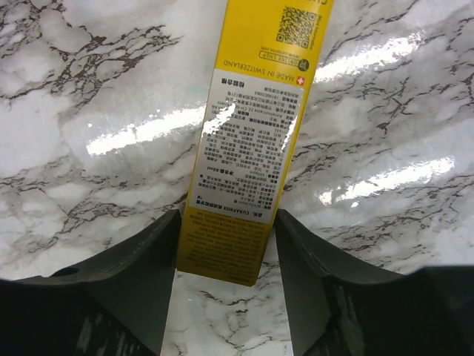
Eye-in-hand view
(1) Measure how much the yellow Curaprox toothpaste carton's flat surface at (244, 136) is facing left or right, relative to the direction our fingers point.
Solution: 3 deg left
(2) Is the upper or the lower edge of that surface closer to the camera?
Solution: upper
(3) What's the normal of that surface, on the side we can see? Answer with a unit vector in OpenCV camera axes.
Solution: [-0.05, 0.33, -0.94]
